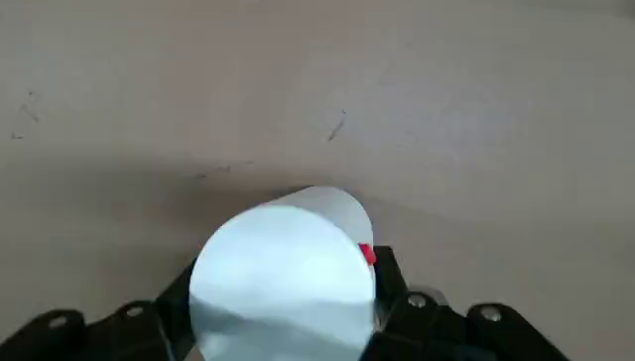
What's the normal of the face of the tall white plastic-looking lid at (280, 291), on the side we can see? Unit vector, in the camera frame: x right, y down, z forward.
[-0.11, 0.07, -0.99]
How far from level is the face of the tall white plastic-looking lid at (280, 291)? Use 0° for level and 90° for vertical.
7°
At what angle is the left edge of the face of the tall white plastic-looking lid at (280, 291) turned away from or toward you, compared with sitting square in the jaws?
away by 6°
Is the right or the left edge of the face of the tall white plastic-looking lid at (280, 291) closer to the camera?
right
